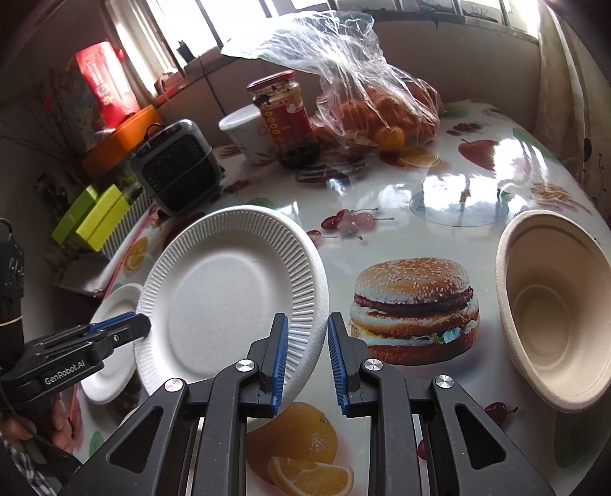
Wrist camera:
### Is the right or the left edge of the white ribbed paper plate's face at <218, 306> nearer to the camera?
right

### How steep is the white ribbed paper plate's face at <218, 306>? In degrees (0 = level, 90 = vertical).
8°

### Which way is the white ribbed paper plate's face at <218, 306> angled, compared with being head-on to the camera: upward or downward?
up

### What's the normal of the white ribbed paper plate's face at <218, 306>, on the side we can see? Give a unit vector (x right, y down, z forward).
(-0.28, -0.52, -0.81)

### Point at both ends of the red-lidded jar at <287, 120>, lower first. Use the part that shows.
<304, 166> and <269, 75>

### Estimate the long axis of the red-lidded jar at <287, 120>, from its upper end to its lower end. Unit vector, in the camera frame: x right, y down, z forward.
(0.29, 0.63, 0.72)

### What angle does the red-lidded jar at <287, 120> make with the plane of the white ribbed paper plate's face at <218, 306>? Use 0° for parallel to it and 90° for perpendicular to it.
82°

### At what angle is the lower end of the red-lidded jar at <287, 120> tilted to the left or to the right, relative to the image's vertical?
21° right

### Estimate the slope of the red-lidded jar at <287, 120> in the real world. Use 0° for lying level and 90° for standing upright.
89°

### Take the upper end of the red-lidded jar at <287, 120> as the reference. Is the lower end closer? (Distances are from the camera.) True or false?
false

